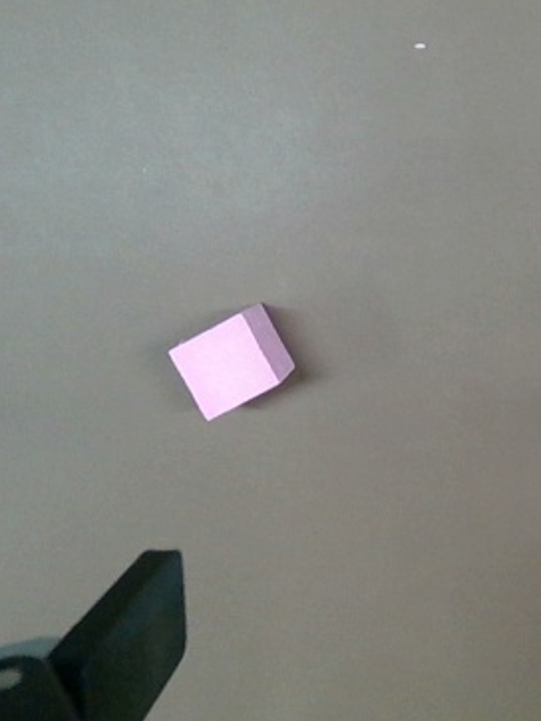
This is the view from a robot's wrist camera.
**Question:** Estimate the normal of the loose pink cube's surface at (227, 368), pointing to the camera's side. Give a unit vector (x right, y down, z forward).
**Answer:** x=-0.24, y=0.18, z=-0.95

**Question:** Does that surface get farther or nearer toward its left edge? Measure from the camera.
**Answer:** Farther

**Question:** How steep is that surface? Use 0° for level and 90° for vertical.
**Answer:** 1 deg

